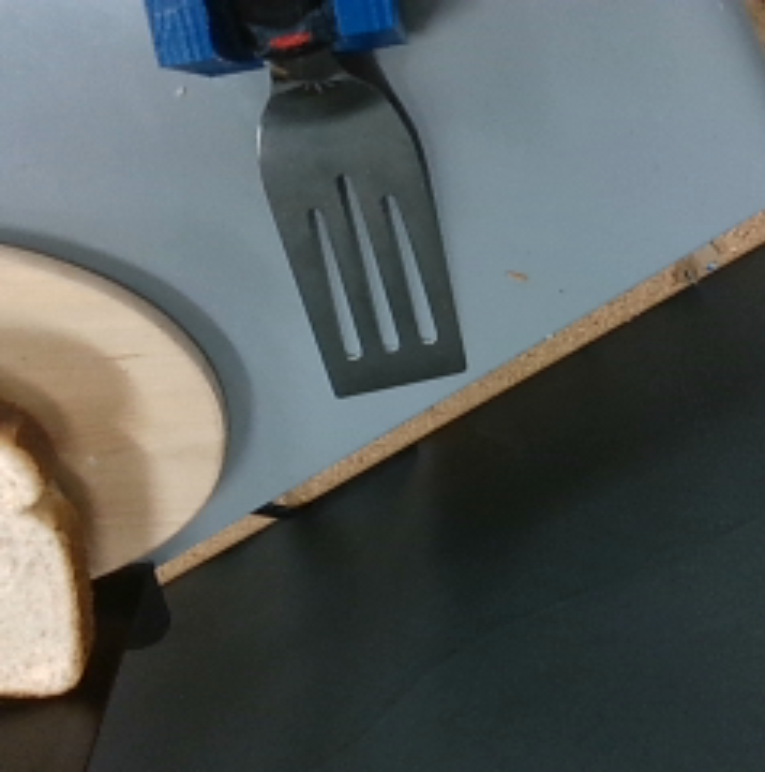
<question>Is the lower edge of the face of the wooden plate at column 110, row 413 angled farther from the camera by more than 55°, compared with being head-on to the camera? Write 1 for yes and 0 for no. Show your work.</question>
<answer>Normal (right, down, forward): x=-0.01, y=0.53, z=-0.85
Result: 0</answer>
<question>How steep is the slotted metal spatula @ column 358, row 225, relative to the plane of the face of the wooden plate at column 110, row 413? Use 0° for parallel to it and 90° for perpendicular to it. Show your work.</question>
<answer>Ends: lower column 400, row 385; upper column 312, row 53
Axis, upper to lower (right, down, forward): x=0.22, y=0.79, z=0.57
Other normal: x=-0.01, y=0.53, z=-0.85
Result: 4°</answer>
